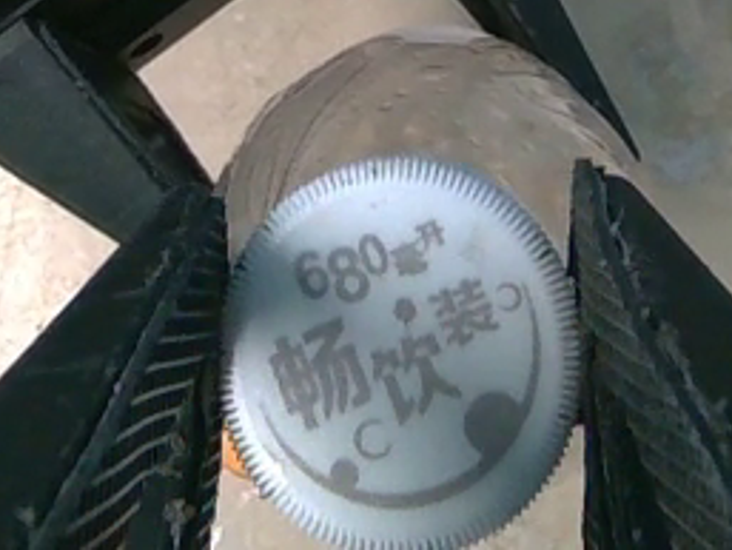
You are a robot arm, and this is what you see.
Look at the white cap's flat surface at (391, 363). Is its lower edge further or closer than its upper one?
further
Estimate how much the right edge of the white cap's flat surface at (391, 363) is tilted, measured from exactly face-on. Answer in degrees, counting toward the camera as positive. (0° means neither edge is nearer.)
1
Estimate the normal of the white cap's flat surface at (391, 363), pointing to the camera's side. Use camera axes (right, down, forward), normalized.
(-0.04, 0.15, -0.99)
